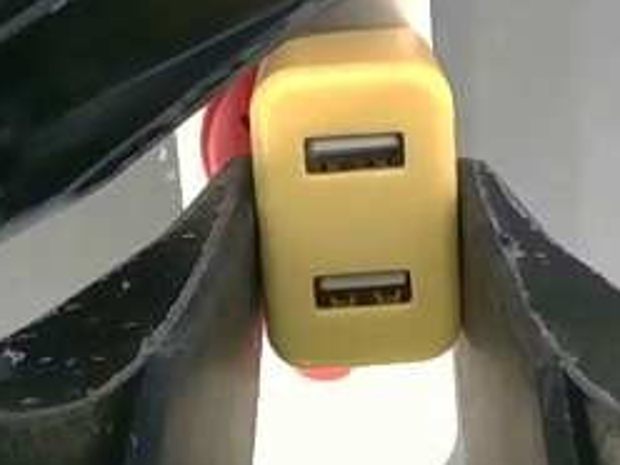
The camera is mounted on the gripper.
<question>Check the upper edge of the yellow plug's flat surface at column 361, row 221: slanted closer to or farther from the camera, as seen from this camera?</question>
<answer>closer</answer>
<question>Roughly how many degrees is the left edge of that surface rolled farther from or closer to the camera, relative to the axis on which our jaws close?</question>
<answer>3 deg closer</answer>
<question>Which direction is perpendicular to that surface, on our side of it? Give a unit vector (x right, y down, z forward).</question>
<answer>x=-0.01, y=0.30, z=-0.96</answer>
